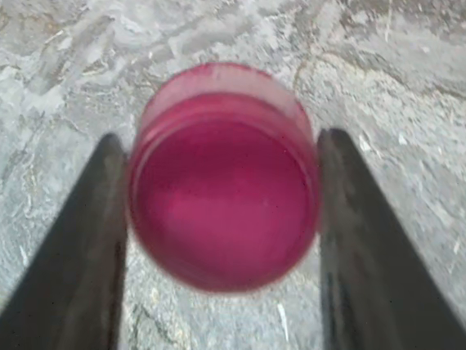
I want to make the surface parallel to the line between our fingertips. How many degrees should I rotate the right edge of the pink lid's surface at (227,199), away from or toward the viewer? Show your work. Normal (right, down, forward): (-0.05, 0.47, -0.88)
Line between the fingertips: (1.00, 0.01, 0.01)
Result: turn it away from the viewer by 3°
